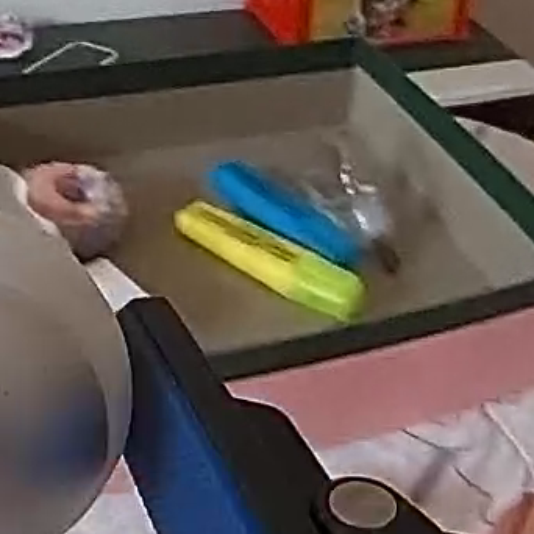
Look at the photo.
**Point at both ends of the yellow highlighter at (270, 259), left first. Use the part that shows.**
(177, 210) and (361, 308)

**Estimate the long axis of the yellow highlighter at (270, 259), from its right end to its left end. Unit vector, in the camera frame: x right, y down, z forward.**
(-0.78, -0.42, 0.47)

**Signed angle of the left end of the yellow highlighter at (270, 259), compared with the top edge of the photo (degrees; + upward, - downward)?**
28

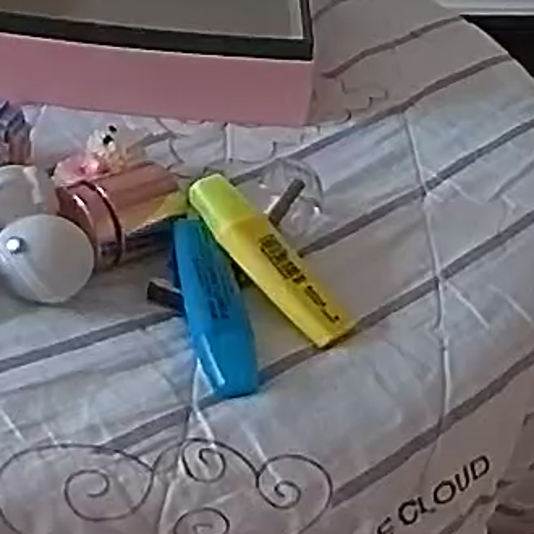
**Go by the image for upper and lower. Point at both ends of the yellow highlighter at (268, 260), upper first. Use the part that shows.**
(198, 179) and (339, 339)

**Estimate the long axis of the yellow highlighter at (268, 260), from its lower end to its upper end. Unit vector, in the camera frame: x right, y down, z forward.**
(-0.61, -0.76, 0.22)

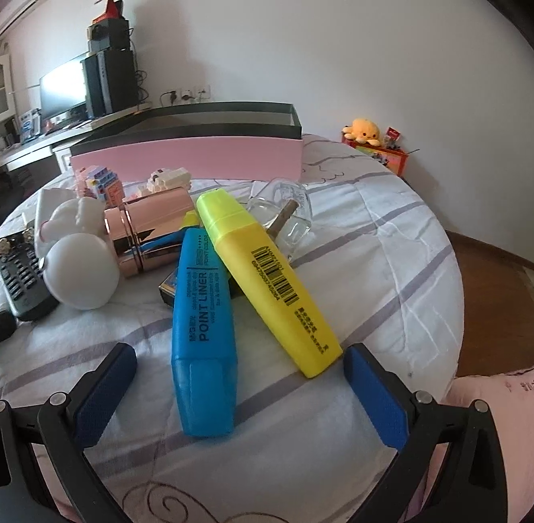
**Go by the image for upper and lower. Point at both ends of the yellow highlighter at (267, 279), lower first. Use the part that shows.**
(325, 369) and (206, 191)

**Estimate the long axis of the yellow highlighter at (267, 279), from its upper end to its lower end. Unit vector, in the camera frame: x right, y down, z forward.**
(0.54, 0.78, -0.31)

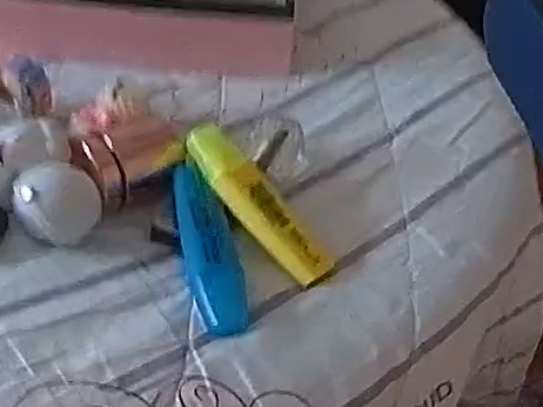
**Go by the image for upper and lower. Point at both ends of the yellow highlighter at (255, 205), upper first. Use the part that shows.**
(194, 127) and (318, 281)

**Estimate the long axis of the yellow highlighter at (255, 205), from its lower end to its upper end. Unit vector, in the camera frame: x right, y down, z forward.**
(-0.60, -0.78, 0.17)

